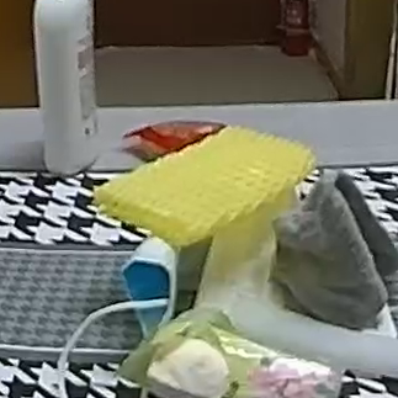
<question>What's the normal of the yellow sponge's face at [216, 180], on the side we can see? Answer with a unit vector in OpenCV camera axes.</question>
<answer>[0.02, -0.88, -0.47]</answer>
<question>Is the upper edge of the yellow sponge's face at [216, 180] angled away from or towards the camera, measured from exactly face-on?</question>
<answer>away</answer>
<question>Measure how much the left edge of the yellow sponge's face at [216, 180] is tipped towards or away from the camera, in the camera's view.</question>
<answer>4° towards</answer>
